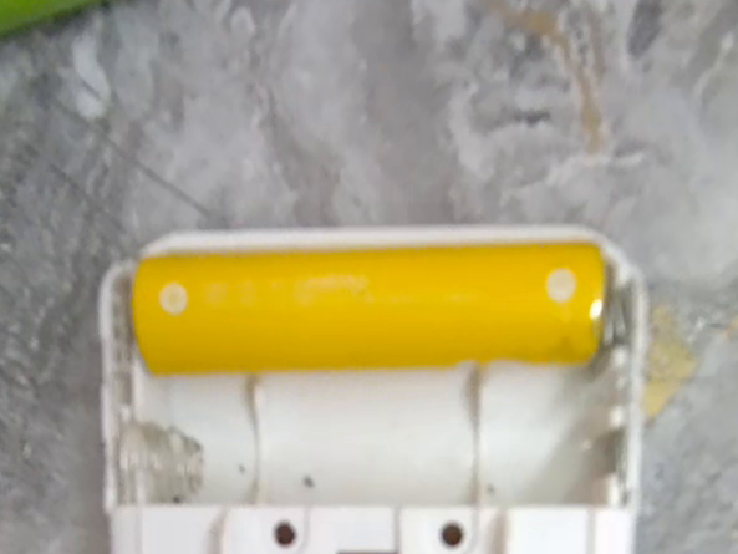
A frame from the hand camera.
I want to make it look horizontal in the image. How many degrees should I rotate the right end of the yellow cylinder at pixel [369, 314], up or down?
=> turn it down by 1°
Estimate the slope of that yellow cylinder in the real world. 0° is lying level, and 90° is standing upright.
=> 4°
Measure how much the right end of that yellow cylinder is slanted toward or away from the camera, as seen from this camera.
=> toward the camera by 4°
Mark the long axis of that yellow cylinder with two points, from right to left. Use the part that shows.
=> [605, 309] and [133, 319]
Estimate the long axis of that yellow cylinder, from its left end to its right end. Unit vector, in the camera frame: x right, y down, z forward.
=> x=1.00, y=-0.02, z=-0.06
